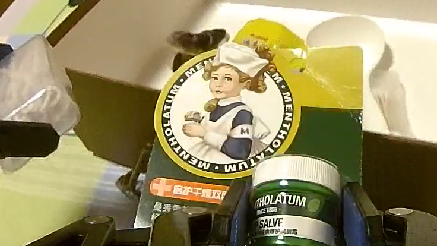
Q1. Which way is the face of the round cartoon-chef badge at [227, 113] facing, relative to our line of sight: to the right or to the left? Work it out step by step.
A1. Normal (right, down, forward): [-0.21, -0.45, -0.87]
Result: To the left

